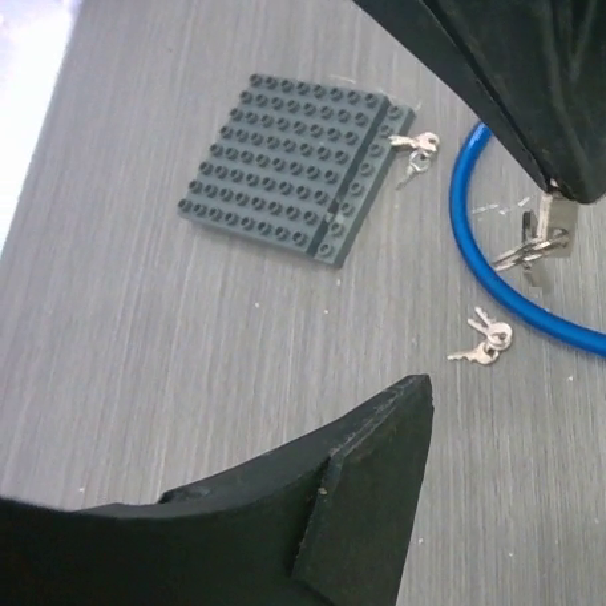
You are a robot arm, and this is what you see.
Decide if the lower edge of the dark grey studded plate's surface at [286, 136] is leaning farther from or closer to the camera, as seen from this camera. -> closer
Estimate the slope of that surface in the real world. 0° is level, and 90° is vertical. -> 2°
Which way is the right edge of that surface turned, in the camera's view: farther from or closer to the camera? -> closer
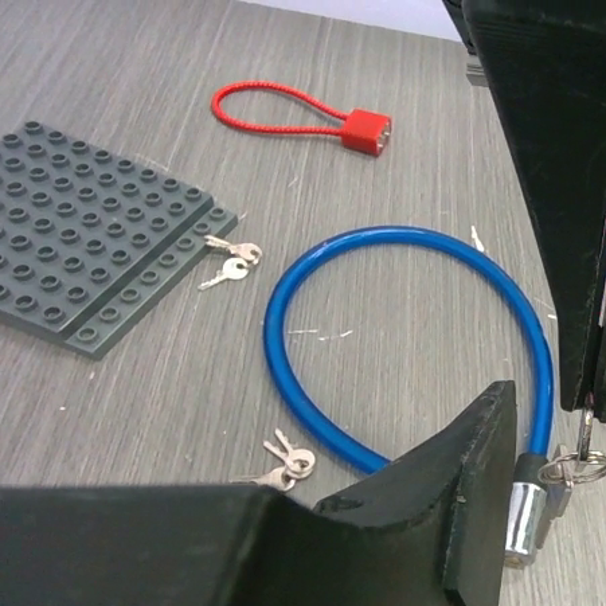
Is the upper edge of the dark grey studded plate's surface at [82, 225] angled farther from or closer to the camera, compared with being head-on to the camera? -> farther
